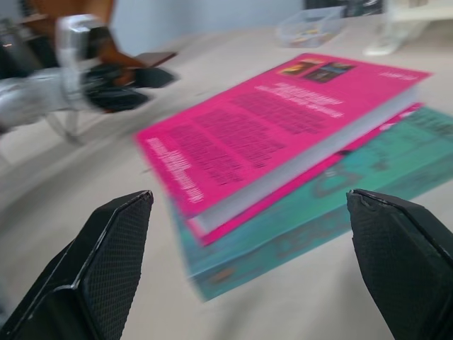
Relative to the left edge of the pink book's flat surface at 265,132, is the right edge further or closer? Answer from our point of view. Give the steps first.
Normal (right, down, forward): (-0.25, -0.76, -0.60)
Result: Closer.
